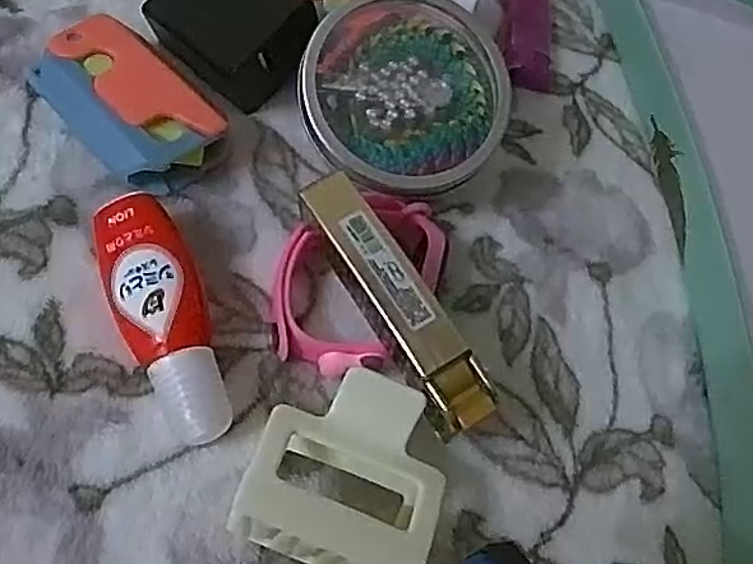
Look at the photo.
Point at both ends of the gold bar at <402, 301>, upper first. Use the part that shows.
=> <317, 179> and <482, 427>
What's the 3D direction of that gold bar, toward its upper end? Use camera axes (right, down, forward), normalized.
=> x=-0.54, y=-0.80, z=0.27
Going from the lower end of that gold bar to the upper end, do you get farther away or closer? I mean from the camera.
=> Farther away.
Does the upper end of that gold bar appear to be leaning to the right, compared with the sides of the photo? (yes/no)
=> No.
